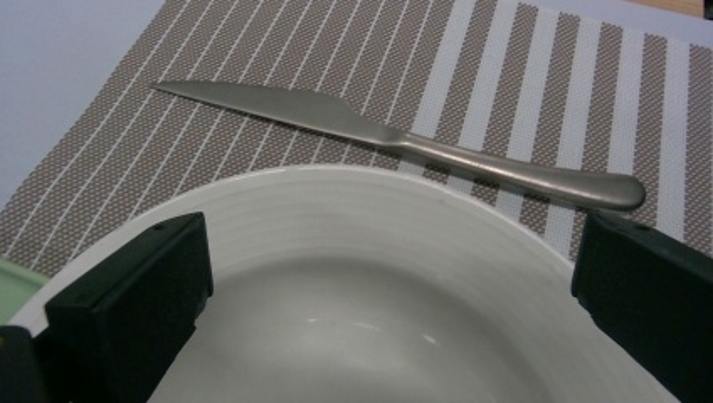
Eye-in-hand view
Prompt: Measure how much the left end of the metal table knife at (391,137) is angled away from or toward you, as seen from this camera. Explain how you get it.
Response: Ends: left (155,71); right (640,208)
Axis, right to left (right, down, forward): x=-0.95, y=-0.29, z=0.11
Result: 6° away from me

